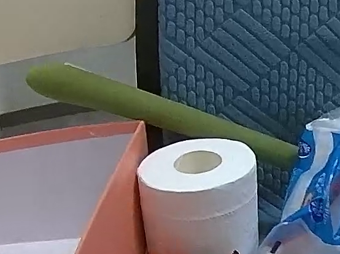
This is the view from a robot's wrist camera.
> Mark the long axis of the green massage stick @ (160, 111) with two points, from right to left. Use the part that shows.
(294, 156) and (27, 74)
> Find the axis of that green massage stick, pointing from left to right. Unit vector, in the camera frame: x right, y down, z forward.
x=0.94, y=0.32, z=-0.08
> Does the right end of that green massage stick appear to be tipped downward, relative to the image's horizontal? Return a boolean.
true
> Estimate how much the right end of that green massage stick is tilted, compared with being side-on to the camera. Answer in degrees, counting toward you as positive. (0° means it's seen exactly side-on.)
7
